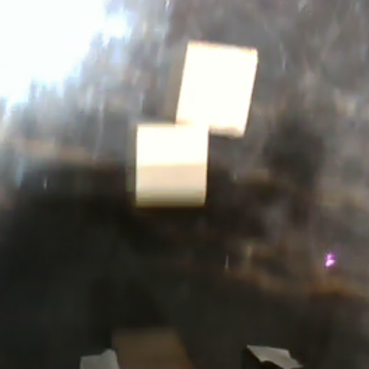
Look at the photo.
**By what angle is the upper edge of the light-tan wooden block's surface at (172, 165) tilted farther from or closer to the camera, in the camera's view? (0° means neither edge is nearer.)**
closer by 6 degrees

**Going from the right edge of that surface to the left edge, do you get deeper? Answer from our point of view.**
no

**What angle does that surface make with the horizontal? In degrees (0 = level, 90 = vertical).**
1 degree

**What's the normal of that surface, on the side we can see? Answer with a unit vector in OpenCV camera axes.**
[0.23, 0.14, -0.96]

